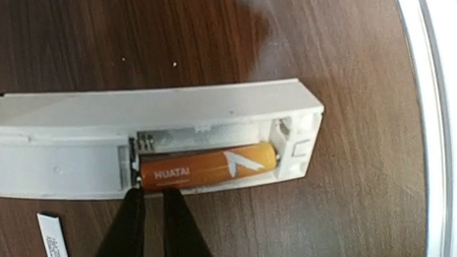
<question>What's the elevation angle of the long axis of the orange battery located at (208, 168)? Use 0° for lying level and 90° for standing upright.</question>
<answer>35 degrees.</answer>
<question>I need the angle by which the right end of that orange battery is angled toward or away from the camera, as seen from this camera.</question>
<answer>Away by 16 degrees.</answer>
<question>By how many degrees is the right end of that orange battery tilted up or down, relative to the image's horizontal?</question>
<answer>Up by 9 degrees.</answer>
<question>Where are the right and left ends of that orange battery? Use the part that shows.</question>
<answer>(276, 155) and (140, 177)</answer>
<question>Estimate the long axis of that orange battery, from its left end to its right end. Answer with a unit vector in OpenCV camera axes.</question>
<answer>(0.93, -0.13, 0.33)</answer>
